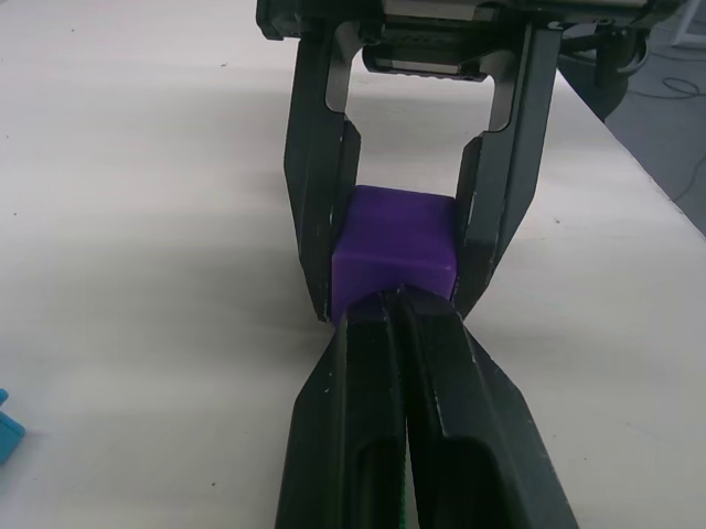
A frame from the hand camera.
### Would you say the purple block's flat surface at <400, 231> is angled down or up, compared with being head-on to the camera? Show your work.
Normal (right, down, forward): [0.07, -0.70, -0.71]
Result: up

